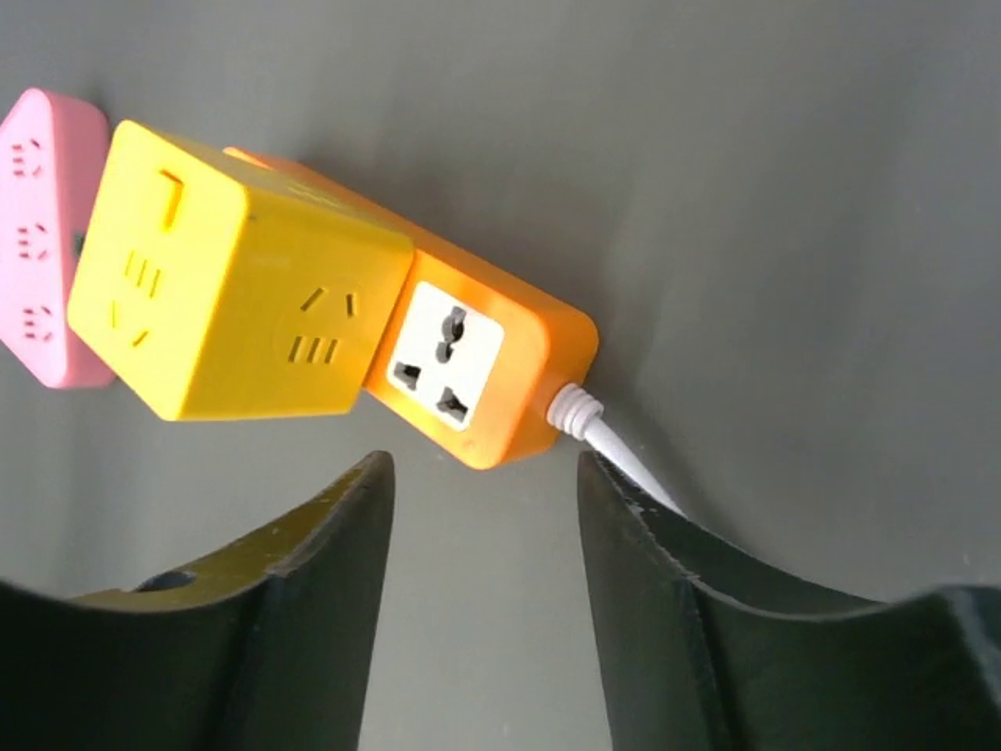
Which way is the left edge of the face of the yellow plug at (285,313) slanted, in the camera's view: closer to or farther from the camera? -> closer
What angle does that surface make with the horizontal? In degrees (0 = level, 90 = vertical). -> 87 deg
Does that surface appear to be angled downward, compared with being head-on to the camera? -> yes
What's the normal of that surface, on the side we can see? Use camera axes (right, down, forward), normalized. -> [0.72, 0.49, -0.49]
